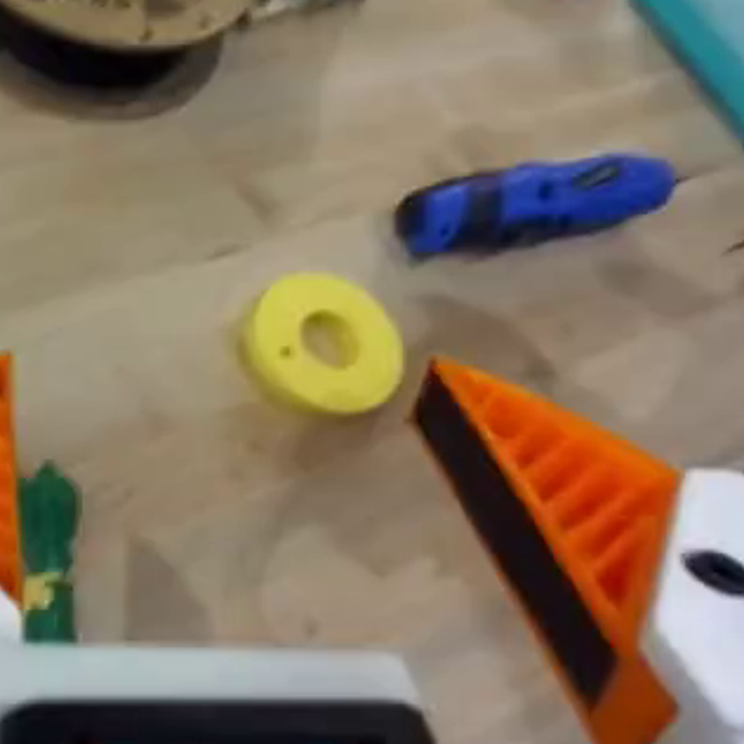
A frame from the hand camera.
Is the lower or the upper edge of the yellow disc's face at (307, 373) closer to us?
The lower edge
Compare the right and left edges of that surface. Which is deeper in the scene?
The right edge
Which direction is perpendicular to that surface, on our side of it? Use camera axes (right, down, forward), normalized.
(0.50, -0.40, -0.77)
